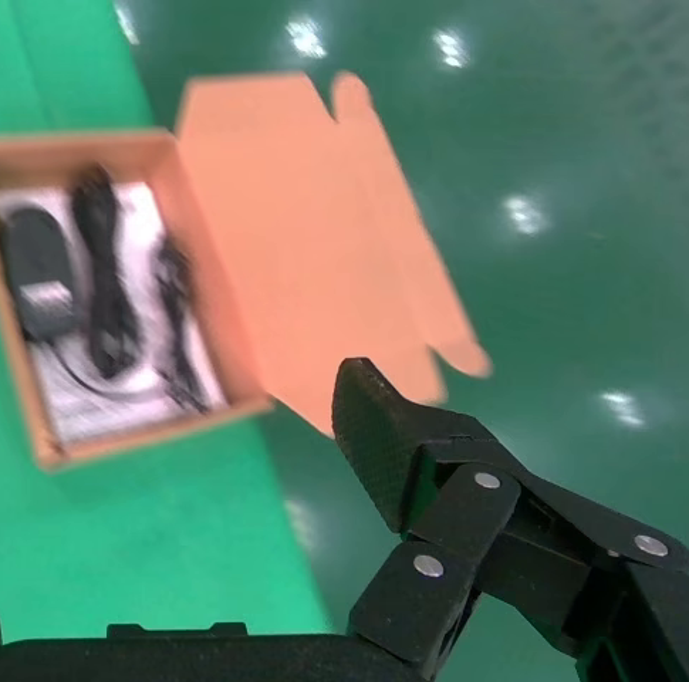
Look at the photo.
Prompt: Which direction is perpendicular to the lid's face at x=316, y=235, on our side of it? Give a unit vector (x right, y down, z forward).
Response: [0.62, -0.29, -0.73]

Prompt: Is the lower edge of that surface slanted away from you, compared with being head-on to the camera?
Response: Nope

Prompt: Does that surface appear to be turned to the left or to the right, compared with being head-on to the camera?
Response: Right

